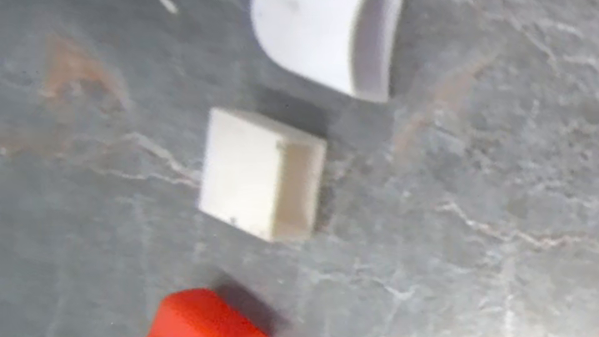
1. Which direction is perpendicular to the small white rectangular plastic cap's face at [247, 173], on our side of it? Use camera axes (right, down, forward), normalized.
x=-0.78, y=0.02, z=-0.62
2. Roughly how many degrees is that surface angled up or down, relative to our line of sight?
down by 3°
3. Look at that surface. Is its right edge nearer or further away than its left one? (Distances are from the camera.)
nearer
